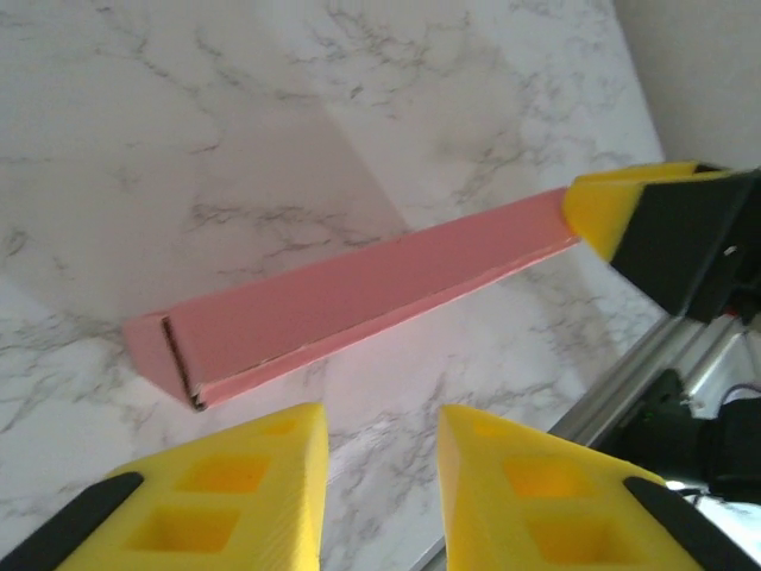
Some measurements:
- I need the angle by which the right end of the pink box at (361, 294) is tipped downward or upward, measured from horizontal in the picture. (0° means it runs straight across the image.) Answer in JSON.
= {"direction": "up", "degrees": 21}
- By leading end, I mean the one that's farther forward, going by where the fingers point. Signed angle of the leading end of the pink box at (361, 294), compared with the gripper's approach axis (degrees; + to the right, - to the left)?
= 53
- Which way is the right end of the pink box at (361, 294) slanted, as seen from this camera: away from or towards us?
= Away.
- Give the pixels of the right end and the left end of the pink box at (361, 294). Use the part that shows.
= (572, 212) and (140, 380)
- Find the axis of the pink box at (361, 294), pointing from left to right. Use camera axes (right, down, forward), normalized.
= x=0.80, y=-0.31, z=0.51
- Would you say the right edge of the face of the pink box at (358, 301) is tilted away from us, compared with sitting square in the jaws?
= Yes.
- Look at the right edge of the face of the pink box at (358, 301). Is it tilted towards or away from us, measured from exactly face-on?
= Away.
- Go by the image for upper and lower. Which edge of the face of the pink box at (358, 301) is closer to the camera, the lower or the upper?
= The lower edge.
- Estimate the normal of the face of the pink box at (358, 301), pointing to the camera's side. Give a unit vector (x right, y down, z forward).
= x=0.40, y=-0.35, z=-0.85
